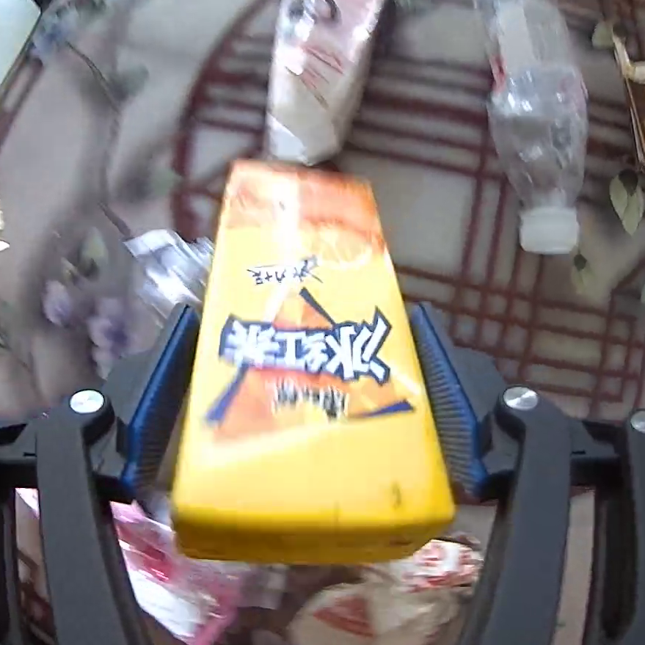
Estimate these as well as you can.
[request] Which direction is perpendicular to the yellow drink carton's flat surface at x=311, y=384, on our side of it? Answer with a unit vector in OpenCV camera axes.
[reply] [0.15, -0.70, -0.70]
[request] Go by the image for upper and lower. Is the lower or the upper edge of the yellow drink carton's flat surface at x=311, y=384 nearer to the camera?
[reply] the lower edge
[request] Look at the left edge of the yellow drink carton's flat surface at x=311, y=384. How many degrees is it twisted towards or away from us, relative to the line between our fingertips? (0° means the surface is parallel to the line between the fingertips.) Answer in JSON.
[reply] {"direction": "towards", "degrees": 7}
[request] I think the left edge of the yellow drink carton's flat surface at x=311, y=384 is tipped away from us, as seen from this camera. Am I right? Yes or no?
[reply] no
